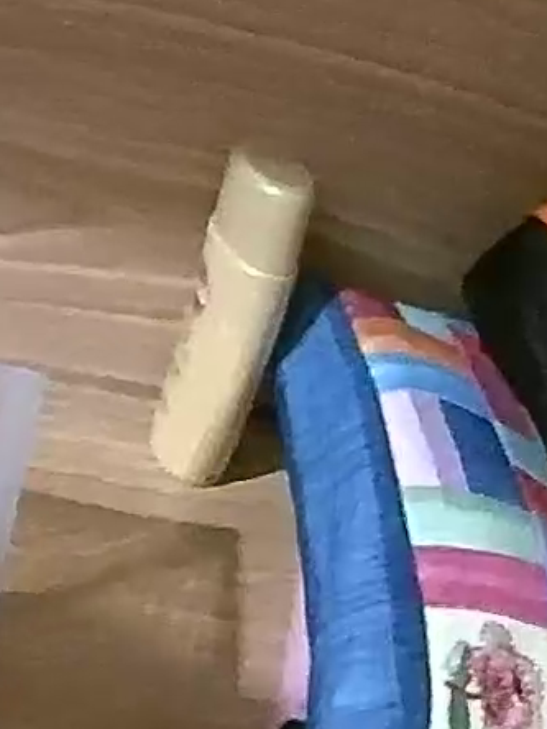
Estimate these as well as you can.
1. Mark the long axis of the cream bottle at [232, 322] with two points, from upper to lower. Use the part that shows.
[278, 159] and [177, 482]
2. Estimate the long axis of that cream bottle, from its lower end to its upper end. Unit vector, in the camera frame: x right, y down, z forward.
[0.31, -0.81, -0.50]
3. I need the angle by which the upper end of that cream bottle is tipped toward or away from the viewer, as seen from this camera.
toward by 29°
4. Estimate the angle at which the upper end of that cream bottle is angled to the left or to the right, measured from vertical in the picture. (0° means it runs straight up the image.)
right by 17°
